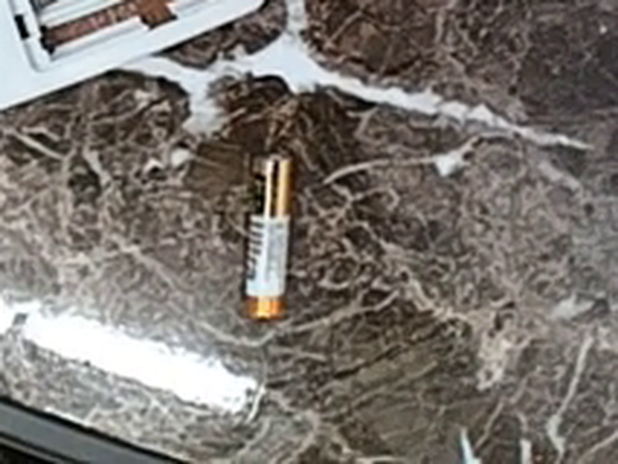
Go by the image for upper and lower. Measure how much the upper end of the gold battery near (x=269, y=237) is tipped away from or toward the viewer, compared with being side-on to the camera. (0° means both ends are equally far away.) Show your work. Ends: upper (x=274, y=154); lower (x=262, y=320)
Axis, lower to upper (right, down, forward): x=0.03, y=-0.99, z=-0.10
Result: toward the viewer by 6 degrees
